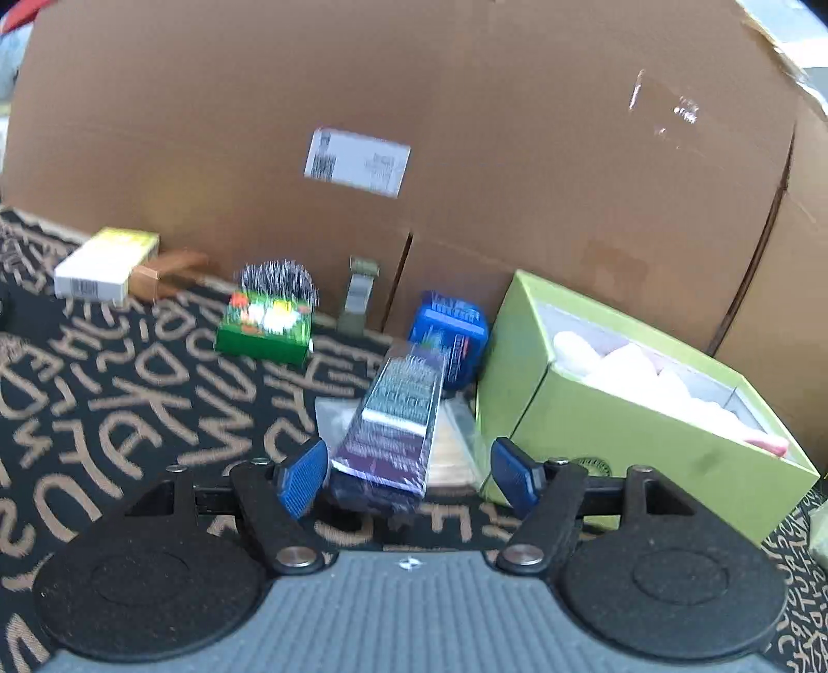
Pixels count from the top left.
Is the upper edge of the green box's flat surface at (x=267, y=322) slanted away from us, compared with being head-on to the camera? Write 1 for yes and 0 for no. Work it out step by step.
Normal (right, down, forward): [0.31, -0.84, -0.45]
Result: 1

